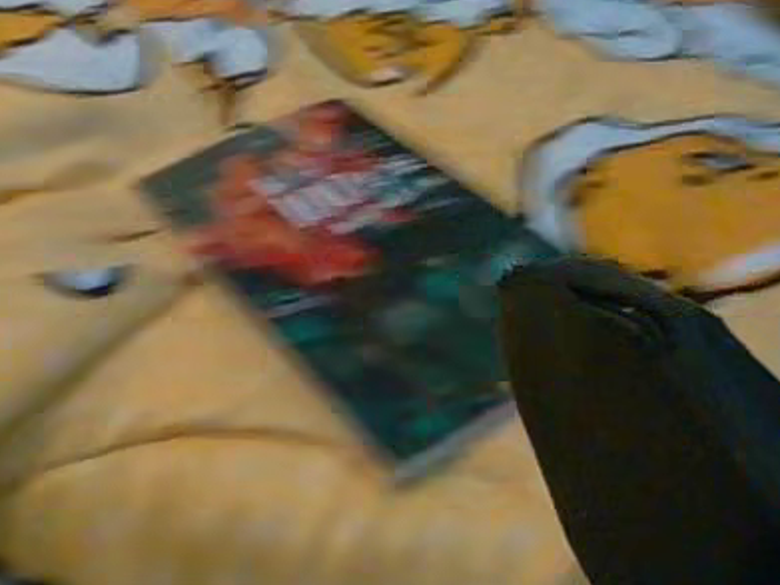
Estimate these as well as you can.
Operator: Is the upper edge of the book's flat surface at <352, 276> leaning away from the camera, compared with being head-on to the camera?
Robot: yes
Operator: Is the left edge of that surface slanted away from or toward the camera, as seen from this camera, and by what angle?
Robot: 6 degrees toward the camera
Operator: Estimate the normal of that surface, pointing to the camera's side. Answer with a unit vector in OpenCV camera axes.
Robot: x=0.11, y=-0.68, z=-0.73
